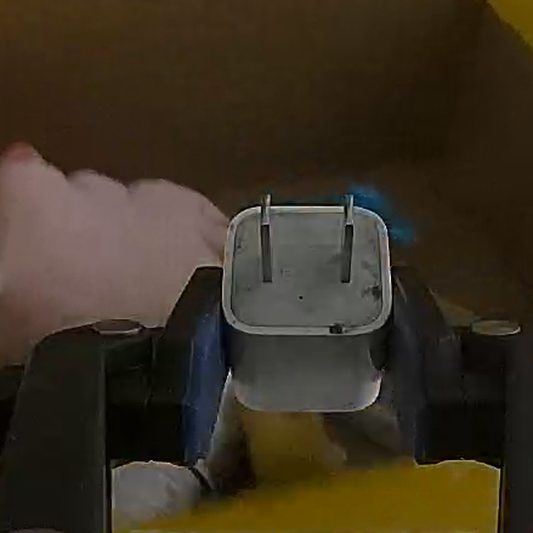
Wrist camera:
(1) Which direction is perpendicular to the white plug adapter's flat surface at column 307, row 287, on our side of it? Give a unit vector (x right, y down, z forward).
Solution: (0.00, -0.63, -0.78)
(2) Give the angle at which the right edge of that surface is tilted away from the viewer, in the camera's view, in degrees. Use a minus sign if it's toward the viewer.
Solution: 2
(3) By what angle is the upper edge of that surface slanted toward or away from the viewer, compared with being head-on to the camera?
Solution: away by 38°
